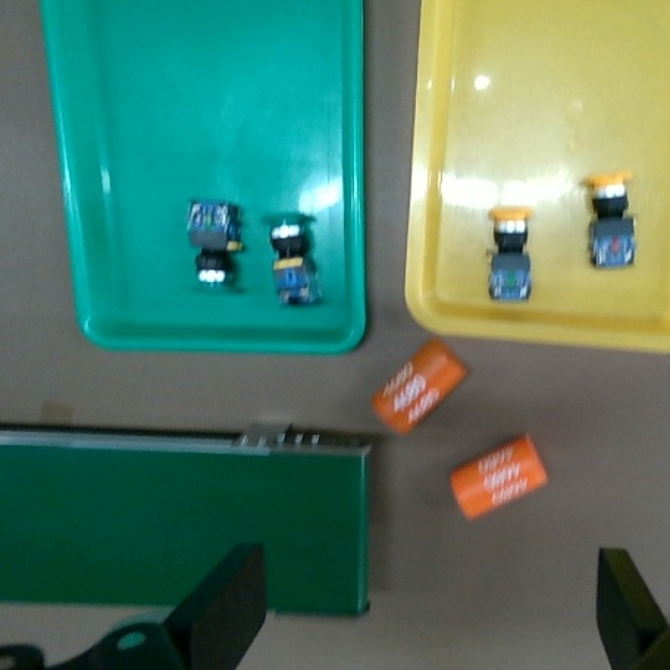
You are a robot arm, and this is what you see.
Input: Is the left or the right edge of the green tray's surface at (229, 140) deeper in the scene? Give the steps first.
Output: Normal (right, down, forward): [-0.23, 0.16, -0.96]
Result: left
